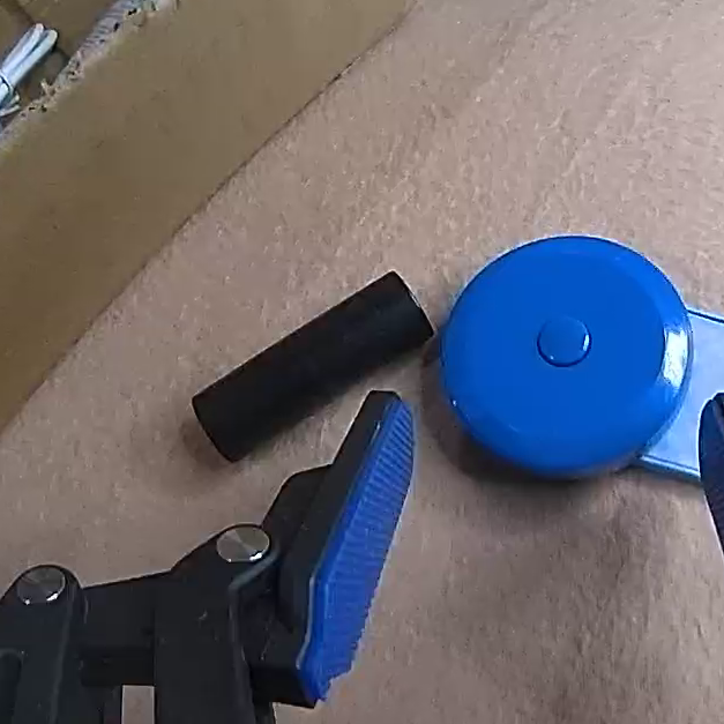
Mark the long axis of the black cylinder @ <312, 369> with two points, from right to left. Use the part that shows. <417, 300> and <207, 438>
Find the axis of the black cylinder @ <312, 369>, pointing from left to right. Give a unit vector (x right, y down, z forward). [0.83, -0.55, 0.00]
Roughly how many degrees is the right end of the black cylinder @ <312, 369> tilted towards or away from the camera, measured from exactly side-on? 4° towards.
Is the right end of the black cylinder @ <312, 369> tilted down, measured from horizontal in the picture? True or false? False.
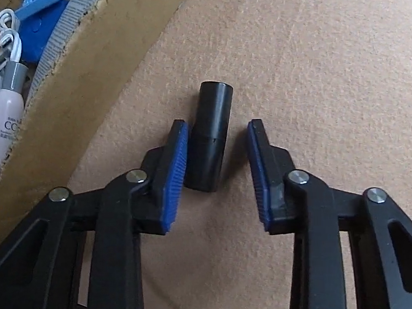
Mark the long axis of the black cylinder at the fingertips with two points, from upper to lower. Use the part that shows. <216, 81> and <201, 191>
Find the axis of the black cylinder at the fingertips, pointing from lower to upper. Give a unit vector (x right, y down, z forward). [0.14, -0.99, -0.02]
